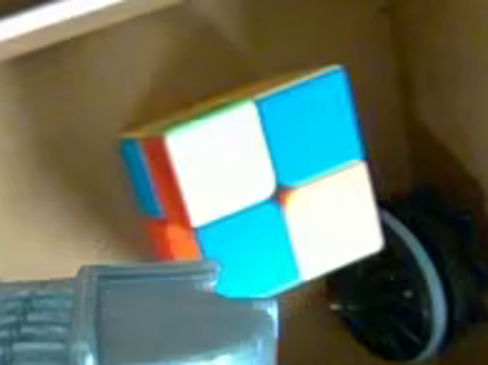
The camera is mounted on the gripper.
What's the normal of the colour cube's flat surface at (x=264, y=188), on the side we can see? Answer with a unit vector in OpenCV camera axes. [0.38, 0.06, -0.92]
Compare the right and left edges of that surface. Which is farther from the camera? right
